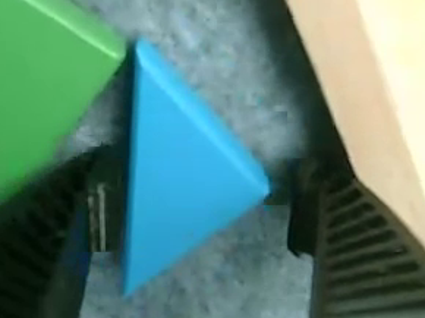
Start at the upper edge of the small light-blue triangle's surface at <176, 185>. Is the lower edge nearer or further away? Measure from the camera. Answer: further away
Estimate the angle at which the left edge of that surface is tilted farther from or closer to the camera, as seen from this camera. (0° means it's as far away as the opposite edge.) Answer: closer to the camera by 1°
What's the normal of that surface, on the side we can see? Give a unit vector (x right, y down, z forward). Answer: x=0.06, y=0.49, z=-0.87
